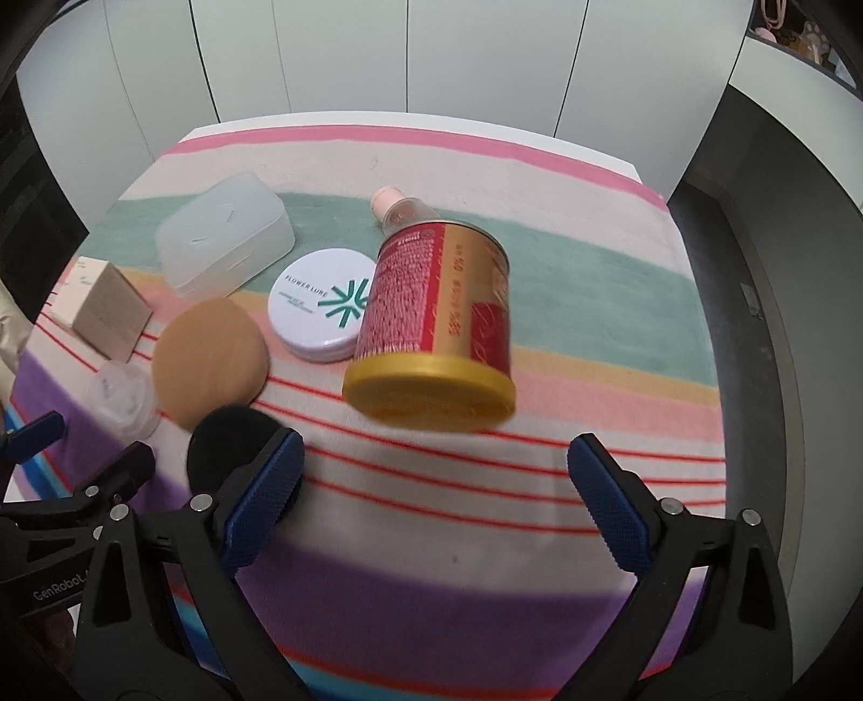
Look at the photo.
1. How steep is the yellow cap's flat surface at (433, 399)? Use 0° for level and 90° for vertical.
87 degrees.
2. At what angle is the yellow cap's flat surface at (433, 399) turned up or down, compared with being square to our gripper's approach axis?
43 degrees down.
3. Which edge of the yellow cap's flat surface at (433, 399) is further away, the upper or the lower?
Lower.
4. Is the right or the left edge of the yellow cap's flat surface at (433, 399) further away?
Left.
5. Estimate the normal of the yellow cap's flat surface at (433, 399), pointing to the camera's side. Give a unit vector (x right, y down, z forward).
(-0.10, 0.86, -0.50)
